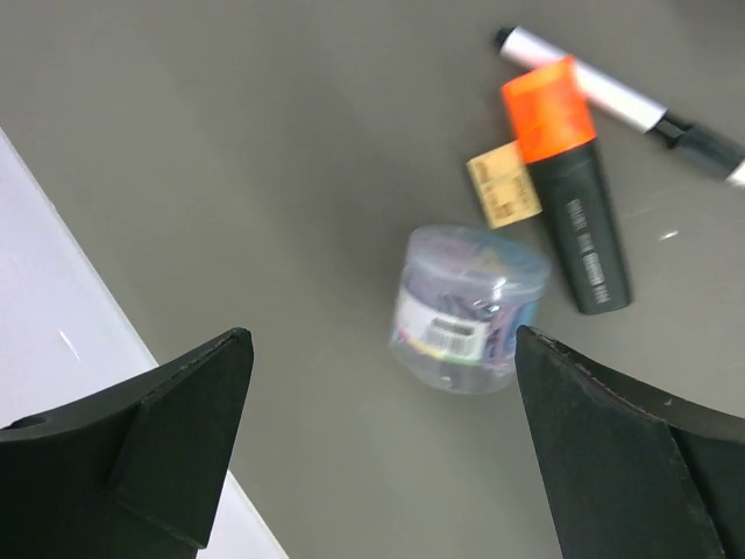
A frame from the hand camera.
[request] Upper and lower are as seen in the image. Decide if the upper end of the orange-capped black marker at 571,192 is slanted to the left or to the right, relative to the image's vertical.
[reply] left
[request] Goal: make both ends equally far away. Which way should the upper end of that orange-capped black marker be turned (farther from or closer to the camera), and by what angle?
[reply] turn it farther from the camera by 14 degrees
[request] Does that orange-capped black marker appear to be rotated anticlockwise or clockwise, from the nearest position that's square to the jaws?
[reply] anticlockwise
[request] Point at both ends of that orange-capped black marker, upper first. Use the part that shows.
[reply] 534,70 and 607,311
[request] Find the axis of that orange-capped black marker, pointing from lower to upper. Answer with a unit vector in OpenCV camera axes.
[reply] x=-0.40, y=-0.88, z=-0.25
